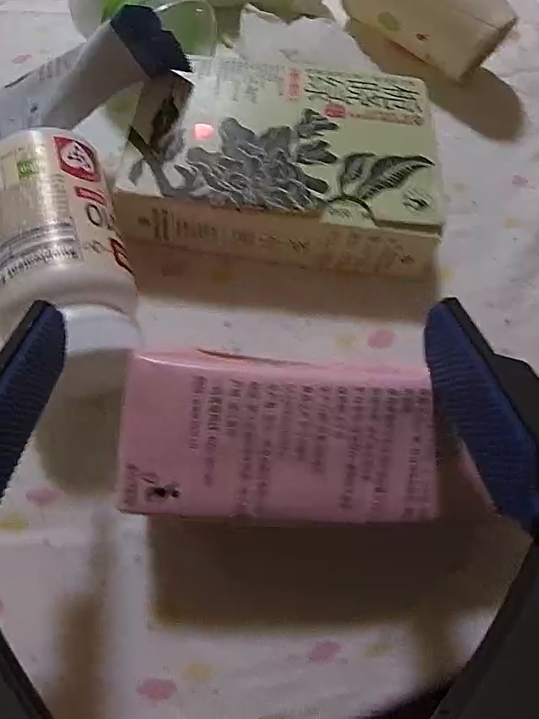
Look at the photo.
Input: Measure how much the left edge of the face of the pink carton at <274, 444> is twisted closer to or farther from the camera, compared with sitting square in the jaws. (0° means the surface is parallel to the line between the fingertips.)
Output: 1 degree closer.
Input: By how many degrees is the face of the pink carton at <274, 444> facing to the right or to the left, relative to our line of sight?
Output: 5 degrees right.
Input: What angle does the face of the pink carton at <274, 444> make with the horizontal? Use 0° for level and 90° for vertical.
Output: 14 degrees.
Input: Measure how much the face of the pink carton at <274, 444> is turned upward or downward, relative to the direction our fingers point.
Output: 42 degrees up.
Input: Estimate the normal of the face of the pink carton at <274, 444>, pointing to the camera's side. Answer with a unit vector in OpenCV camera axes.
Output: x=0.09, y=-0.11, z=-0.99
